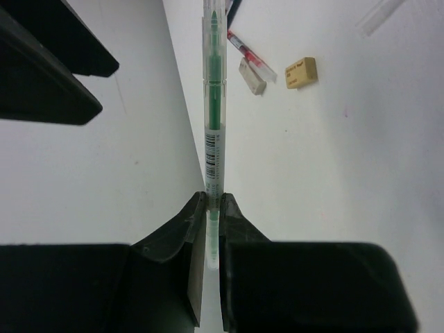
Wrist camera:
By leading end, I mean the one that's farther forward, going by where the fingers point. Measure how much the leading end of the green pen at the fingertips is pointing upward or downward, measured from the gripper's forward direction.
70° up
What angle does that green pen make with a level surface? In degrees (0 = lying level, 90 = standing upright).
2°
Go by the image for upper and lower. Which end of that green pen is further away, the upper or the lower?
lower
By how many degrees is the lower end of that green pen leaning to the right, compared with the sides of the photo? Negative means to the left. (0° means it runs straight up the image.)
0
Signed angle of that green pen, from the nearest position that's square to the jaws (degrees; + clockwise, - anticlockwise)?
2
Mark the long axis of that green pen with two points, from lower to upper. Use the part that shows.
213,268 and 215,0
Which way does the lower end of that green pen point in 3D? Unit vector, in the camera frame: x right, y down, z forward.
(-0.02, 0.86, 0.50)
